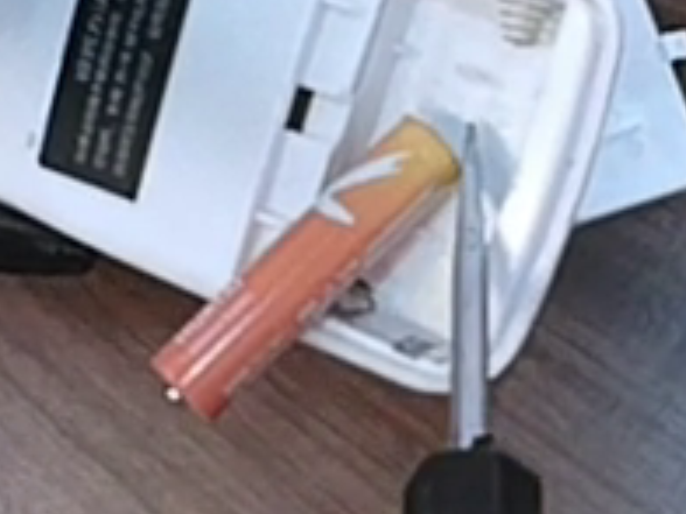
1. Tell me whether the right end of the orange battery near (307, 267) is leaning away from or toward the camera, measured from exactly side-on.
away from the camera
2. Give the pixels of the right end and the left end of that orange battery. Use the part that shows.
(444, 139) and (172, 396)
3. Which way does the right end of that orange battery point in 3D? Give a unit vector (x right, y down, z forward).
(0.71, -0.68, 0.17)
